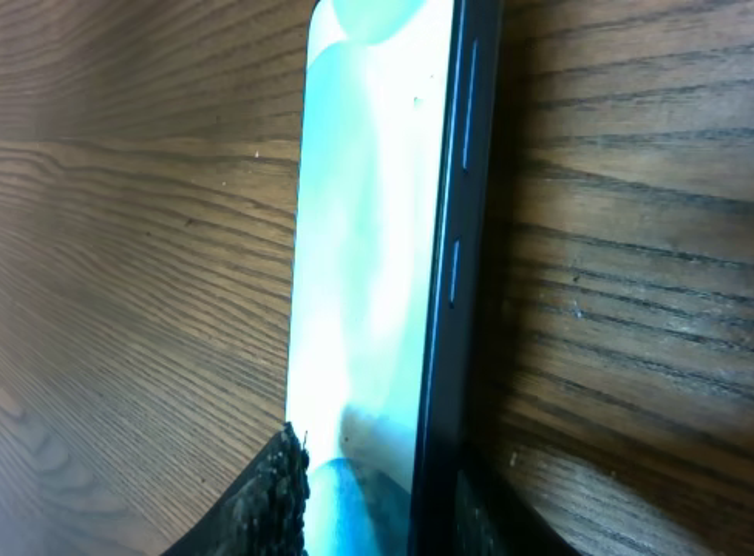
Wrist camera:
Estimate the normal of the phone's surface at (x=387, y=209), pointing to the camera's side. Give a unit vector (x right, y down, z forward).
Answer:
(-0.67, 0.00, -0.74)
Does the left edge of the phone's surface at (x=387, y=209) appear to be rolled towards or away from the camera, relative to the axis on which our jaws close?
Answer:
away from the camera
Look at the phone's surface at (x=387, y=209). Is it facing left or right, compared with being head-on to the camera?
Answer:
left
